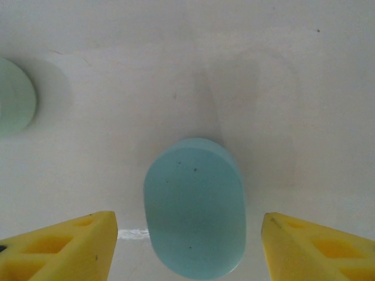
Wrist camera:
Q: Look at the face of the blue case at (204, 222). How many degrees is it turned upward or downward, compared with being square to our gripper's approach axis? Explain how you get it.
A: Normal (right, down, forward): [-0.10, 0.30, -0.95]
Fingers: [0.01, -0.45, 0.89]
Result: 9 degrees up
